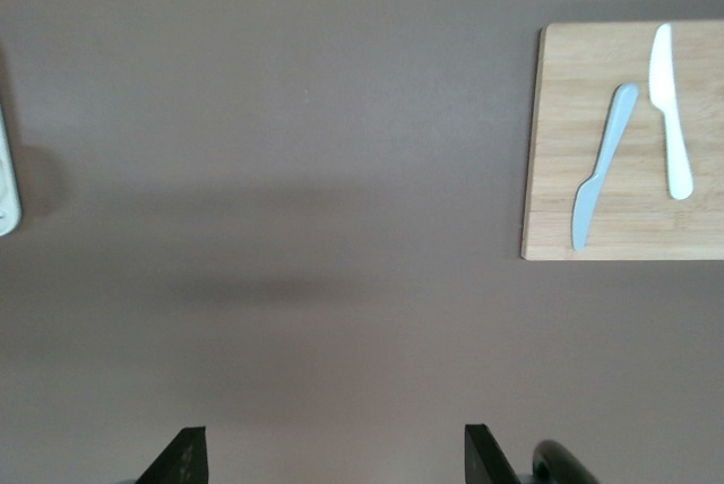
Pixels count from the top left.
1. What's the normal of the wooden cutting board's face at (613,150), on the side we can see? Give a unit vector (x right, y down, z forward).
[0.00, 0.20, -0.98]
